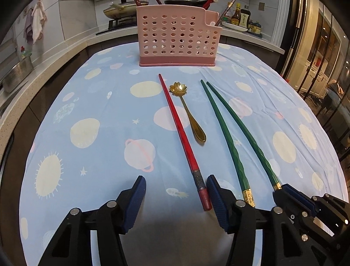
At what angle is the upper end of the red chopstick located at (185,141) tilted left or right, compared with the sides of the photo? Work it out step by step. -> Ends: upper (159,74); lower (209,210)
Result: left by 20 deg
